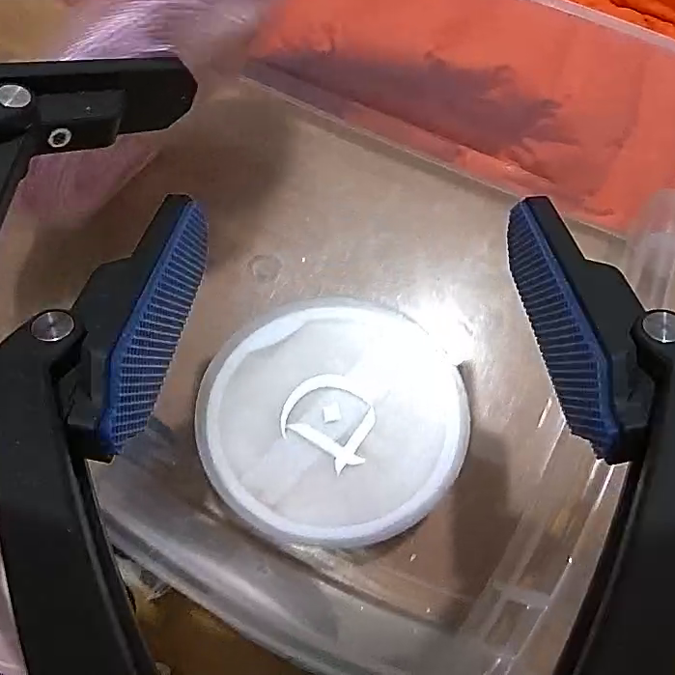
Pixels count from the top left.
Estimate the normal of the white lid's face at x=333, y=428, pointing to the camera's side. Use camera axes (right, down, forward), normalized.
[-0.08, -0.25, -0.97]
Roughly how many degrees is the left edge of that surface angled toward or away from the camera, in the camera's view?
5° away
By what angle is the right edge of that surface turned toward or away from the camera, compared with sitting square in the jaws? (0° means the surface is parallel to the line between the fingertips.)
4° toward
